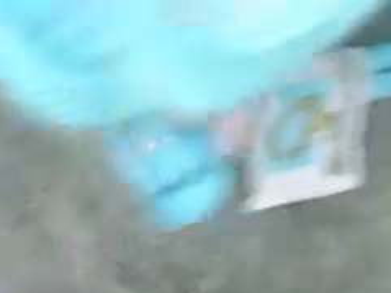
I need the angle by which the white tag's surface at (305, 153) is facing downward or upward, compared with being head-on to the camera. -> Down by 12 degrees
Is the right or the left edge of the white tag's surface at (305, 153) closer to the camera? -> Left
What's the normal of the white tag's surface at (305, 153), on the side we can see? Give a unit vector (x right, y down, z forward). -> (0.30, 0.18, -0.94)
